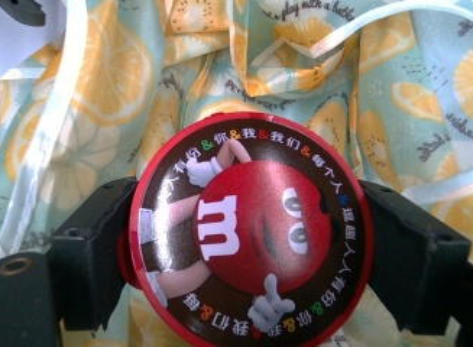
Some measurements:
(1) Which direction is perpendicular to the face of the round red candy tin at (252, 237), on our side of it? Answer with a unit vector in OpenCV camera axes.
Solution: (0.15, -0.16, -0.97)
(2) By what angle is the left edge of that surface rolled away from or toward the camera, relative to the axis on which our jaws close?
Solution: 4 deg toward.
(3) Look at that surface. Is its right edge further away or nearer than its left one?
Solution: Further away.
